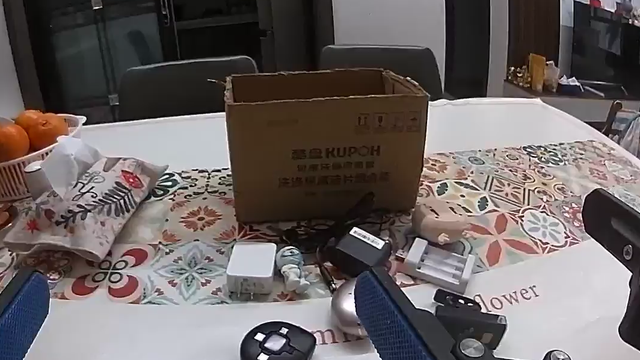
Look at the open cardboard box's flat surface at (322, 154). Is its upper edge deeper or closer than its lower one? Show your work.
Normal (right, down, forward): (0.18, 0.48, -0.86)
Result: Closer.
